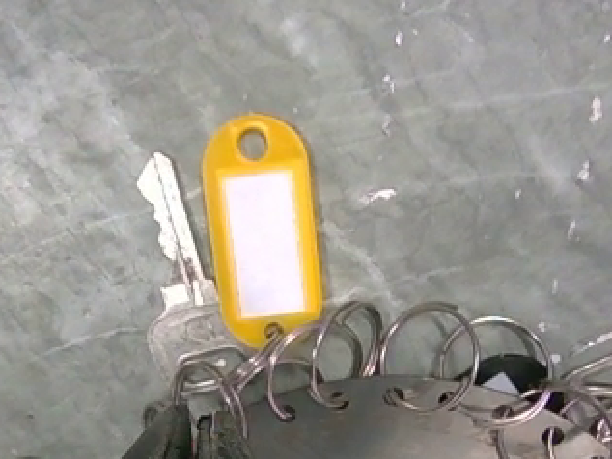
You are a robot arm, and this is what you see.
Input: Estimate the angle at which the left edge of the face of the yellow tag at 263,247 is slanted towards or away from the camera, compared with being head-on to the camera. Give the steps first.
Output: Normal (right, down, forward): [0.00, 0.10, -1.00]
Result: 3 degrees away
